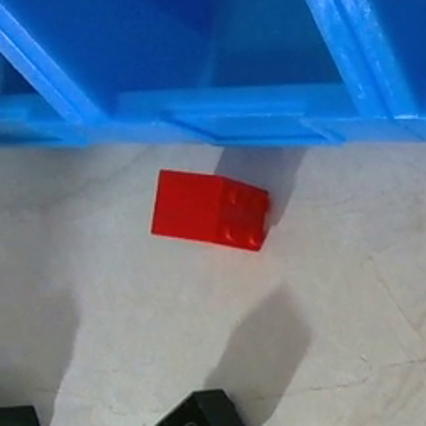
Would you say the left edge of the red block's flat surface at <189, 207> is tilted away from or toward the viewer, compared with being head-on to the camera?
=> away from the viewer
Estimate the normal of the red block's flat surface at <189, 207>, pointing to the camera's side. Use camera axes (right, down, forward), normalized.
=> x=-0.67, y=-0.16, z=-0.73
